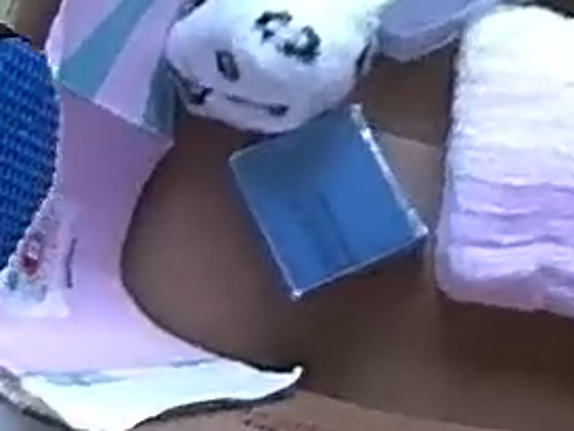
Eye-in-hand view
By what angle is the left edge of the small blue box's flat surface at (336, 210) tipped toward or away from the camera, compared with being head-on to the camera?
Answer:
away from the camera by 15°
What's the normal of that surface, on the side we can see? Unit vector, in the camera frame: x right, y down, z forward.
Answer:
[-0.29, 0.08, -0.95]
